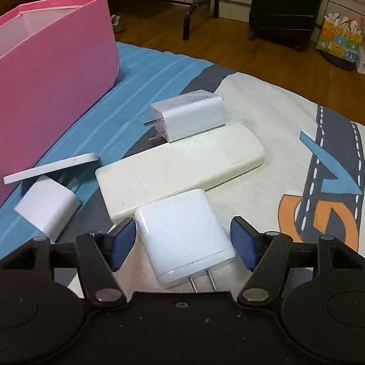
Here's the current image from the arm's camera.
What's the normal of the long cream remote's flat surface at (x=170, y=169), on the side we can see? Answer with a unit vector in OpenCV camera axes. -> (0.01, -0.55, -0.84)
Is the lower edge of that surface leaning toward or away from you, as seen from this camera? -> toward
